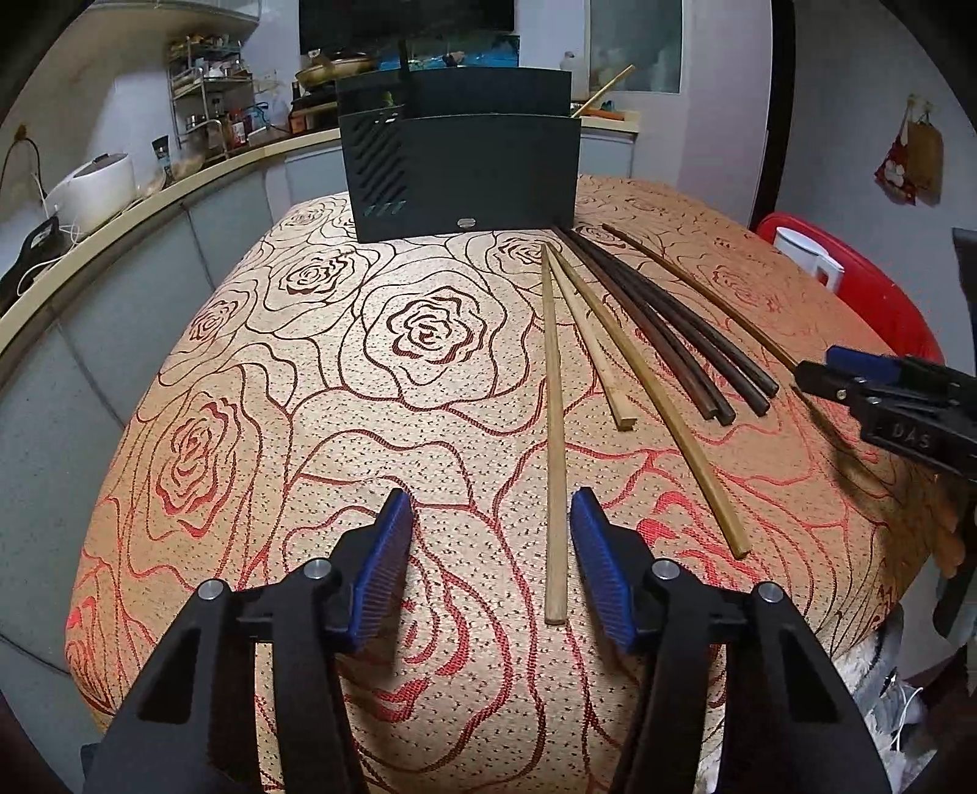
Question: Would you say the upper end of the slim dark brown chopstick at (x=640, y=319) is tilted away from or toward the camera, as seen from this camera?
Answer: away from the camera

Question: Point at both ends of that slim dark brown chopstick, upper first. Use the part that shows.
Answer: (x=555, y=228) and (x=715, y=417)

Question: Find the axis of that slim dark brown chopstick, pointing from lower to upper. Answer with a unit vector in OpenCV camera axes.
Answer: x=-0.17, y=-0.68, z=0.71

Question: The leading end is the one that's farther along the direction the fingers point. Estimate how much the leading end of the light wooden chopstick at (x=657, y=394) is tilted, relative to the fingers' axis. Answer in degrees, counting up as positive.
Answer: 30

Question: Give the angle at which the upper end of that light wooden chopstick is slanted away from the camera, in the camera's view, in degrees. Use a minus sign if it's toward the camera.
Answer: 46

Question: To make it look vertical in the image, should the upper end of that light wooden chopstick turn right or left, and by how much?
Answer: turn it 32° right

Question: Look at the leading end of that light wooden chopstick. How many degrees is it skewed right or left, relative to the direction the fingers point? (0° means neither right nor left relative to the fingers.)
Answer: 11° left

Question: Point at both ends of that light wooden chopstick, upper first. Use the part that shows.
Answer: (x=547, y=244) and (x=745, y=556)

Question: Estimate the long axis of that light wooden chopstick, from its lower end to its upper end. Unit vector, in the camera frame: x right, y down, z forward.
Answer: x=-0.17, y=-0.69, z=0.71

